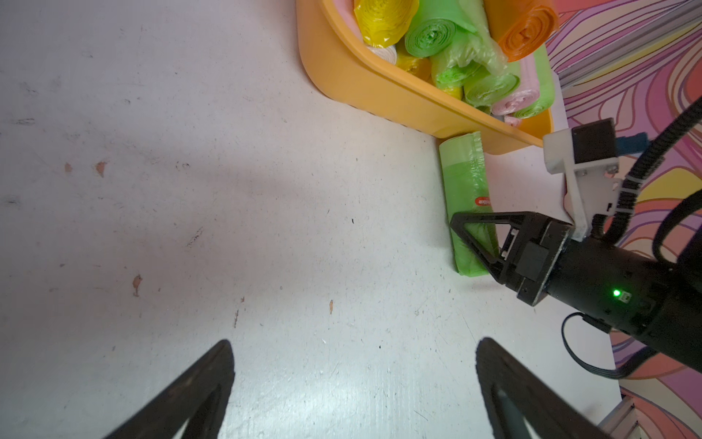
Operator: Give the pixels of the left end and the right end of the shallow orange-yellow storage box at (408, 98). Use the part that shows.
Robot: (287, 43) and (535, 155)
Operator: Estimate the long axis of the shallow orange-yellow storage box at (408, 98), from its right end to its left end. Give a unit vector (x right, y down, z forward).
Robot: x=-0.87, y=-0.10, z=-0.47
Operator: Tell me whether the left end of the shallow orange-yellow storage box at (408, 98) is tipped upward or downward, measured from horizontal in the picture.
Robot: Up
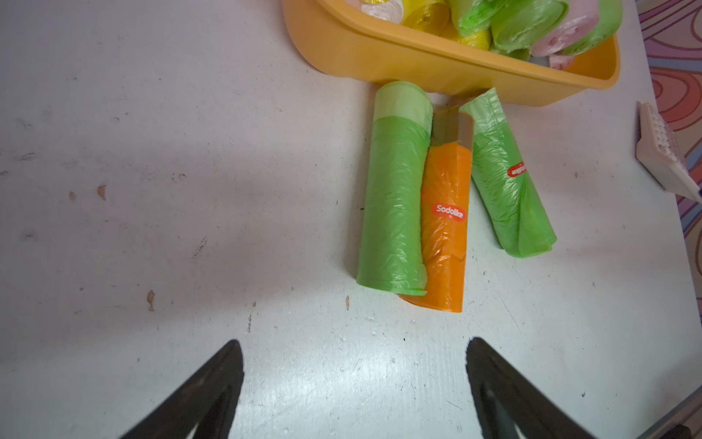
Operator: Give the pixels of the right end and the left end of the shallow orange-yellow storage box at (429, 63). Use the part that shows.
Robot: (604, 100) and (283, 32)
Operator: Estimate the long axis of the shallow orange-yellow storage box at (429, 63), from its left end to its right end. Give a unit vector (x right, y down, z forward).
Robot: x=0.93, y=-0.05, z=0.35
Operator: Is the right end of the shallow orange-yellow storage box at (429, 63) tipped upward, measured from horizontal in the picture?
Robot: No
